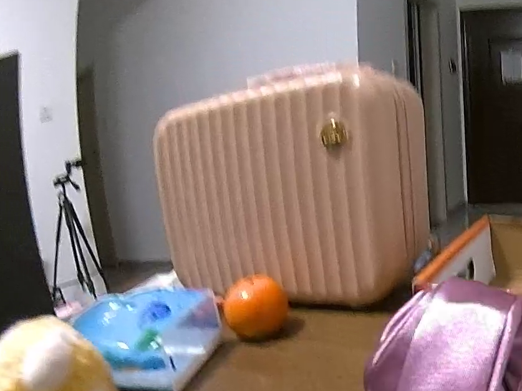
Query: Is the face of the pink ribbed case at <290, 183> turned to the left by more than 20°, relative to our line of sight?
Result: yes
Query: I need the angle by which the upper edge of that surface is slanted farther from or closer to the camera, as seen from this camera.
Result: 10° closer
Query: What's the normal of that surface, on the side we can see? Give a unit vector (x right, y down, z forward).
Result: x=-0.58, y=0.18, z=-0.79
